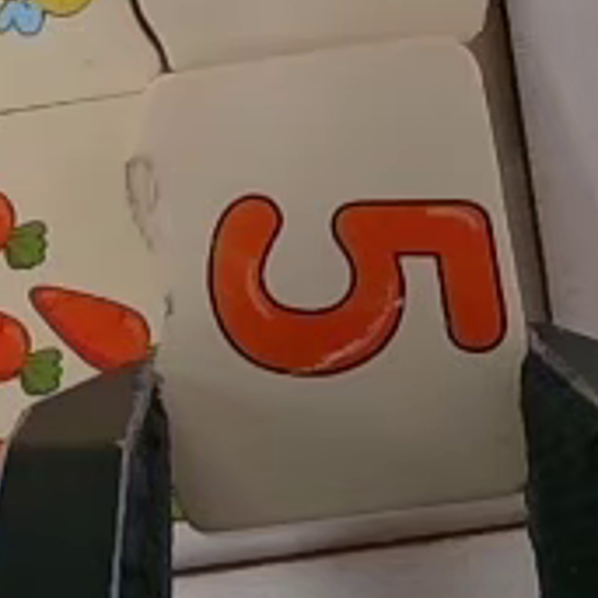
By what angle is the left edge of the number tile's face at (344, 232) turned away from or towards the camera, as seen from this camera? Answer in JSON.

{"direction": "away", "degrees": 1}

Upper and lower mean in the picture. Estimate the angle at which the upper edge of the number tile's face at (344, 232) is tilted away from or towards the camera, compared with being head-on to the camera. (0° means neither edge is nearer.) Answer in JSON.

{"direction": "away", "degrees": 13}

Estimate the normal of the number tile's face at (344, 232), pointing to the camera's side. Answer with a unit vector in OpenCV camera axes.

x=-0.06, y=-0.18, z=-0.98

